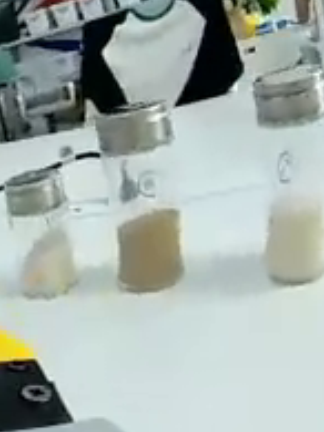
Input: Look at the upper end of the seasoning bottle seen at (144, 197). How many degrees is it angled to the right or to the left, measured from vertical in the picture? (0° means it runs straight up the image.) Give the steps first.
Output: Ends: upper (127, 105); lower (153, 291)
Result: to the left by 8°
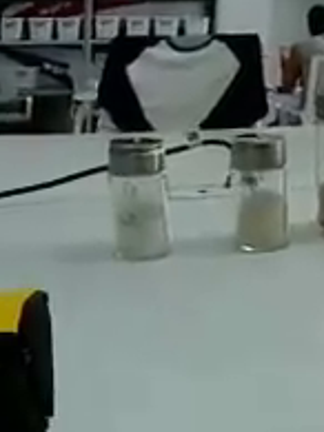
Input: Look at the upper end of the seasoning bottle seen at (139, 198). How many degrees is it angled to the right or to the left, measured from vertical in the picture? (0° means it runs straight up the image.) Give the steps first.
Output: Ends: upper (136, 137); lower (145, 258)
Result: to the left by 4°
